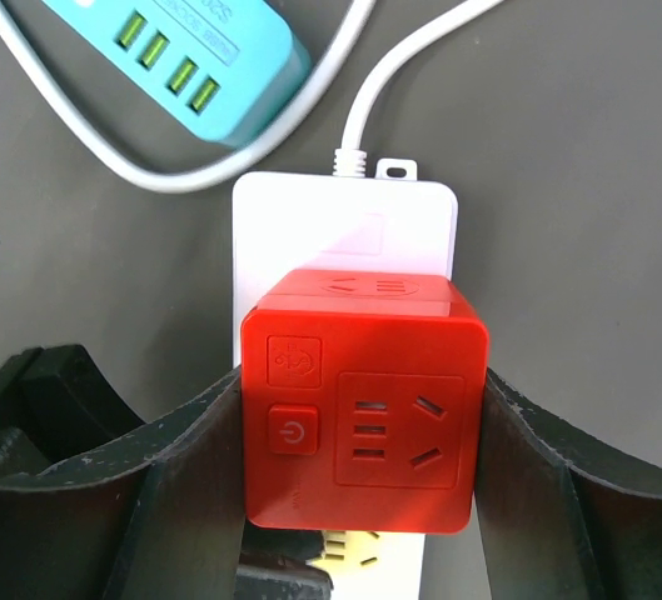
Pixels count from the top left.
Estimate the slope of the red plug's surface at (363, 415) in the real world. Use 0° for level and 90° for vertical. 4°
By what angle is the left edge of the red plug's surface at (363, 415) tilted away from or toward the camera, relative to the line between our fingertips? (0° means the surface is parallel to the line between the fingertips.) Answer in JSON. {"direction": "none", "degrees": 0}
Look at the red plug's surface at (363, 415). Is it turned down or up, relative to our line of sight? Down
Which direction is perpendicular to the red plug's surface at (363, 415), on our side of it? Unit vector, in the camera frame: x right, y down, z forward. [-0.08, 0.23, -0.97]
